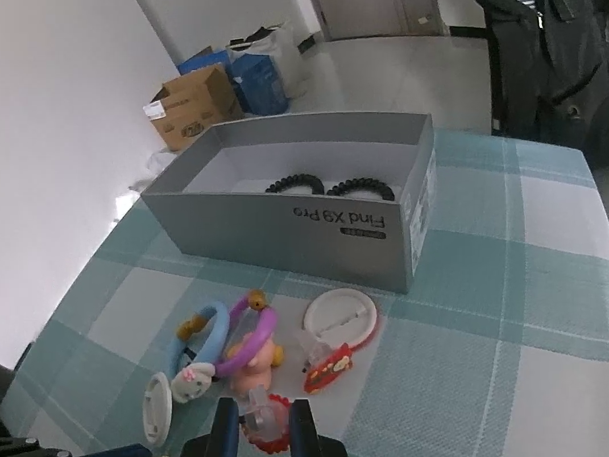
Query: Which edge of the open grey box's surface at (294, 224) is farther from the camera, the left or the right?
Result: the left edge
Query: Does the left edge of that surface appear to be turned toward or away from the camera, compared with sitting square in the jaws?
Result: away from the camera
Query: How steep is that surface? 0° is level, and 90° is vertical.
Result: 89°
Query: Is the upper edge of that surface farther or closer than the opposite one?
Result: closer
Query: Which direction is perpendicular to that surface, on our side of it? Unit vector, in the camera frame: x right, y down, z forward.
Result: x=-0.41, y=0.67, z=-0.62
